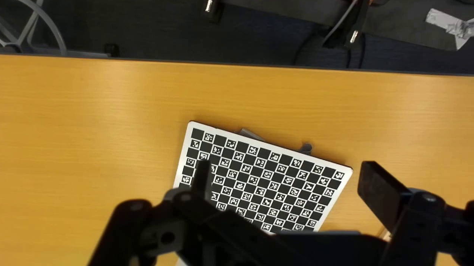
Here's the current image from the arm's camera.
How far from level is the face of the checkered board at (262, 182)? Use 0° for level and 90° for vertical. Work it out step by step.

Normal (right, down, forward): [-0.08, 0.44, -0.90]
Up: [-0.06, 0.37, -0.93]
Result: 4 degrees

